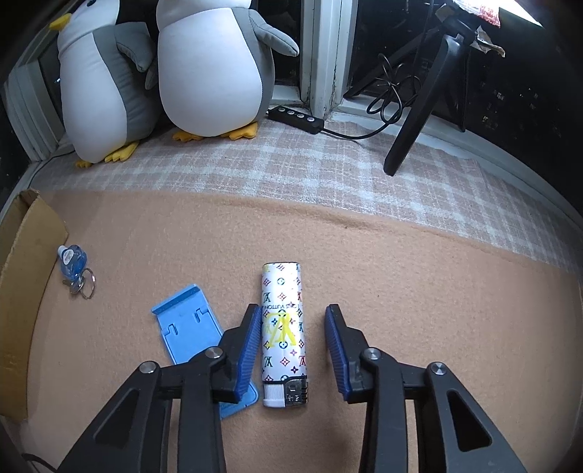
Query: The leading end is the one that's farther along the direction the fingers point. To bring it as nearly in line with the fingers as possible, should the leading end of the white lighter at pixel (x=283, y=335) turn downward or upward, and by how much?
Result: Turn it 49 degrees downward.
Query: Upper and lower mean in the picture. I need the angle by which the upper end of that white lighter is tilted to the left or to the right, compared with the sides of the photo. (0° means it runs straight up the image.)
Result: 1 degree to the left.
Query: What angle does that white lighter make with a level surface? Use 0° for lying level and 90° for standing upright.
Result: 3 degrees.
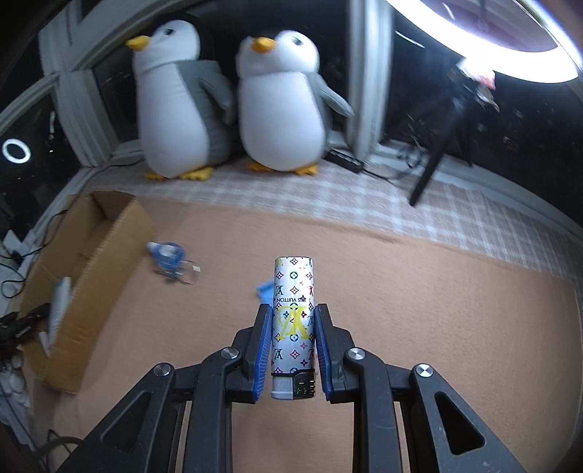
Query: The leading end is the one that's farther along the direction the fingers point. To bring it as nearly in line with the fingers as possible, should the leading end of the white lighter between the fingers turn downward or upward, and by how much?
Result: Turn it 41 degrees downward.
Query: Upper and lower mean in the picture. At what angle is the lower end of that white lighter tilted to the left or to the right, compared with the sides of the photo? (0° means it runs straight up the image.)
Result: 1 degree to the left.
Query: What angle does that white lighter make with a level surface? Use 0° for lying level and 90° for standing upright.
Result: 1 degree.
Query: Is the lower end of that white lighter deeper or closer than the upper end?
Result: Closer.
